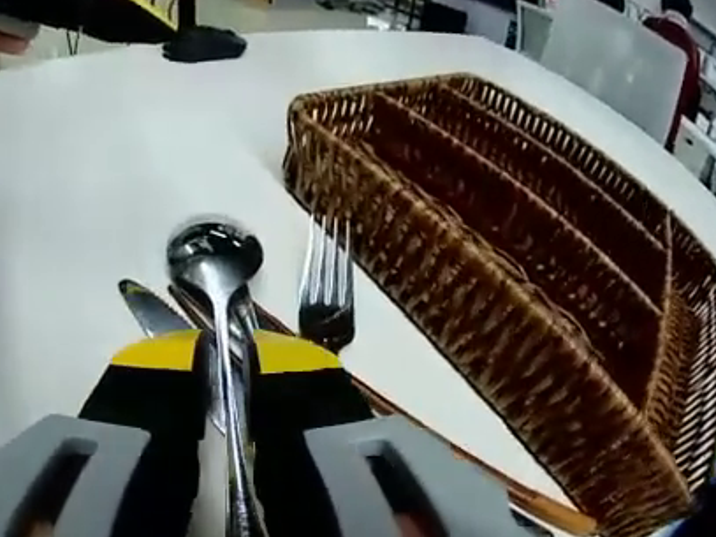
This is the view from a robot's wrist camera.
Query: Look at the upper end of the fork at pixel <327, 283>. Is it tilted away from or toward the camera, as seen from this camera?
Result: away
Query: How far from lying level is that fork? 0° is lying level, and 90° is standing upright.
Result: 4°
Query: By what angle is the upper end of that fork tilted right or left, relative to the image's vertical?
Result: 1° left
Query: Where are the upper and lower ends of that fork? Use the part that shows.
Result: <325, 215> and <327, 351>
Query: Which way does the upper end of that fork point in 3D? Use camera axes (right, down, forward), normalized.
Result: x=-0.09, y=-0.71, z=0.70
